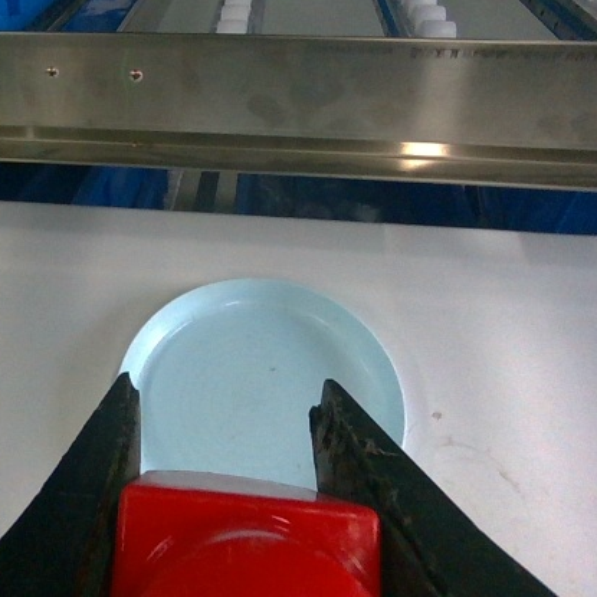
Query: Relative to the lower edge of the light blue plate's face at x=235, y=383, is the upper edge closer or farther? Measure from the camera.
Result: Farther
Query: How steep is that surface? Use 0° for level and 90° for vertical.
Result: 0 degrees
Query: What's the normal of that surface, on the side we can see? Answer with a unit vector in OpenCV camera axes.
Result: (0.12, -0.61, -0.78)
